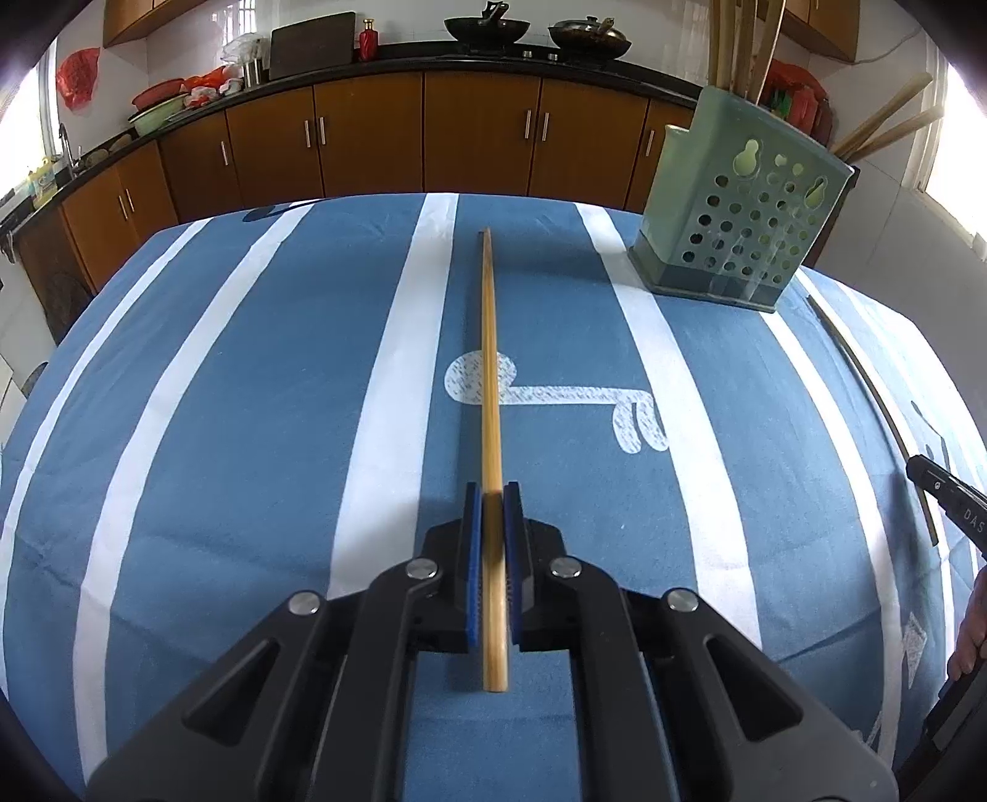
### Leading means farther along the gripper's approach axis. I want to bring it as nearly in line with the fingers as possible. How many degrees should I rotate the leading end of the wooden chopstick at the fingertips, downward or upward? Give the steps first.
Ends: upper (486, 227); lower (497, 691)
Axis, lower to upper (right, down, forward): [-0.02, -0.75, 0.66]
Fingers: [-0.01, -0.26, 0.97]
Result: turn it 34 deg downward

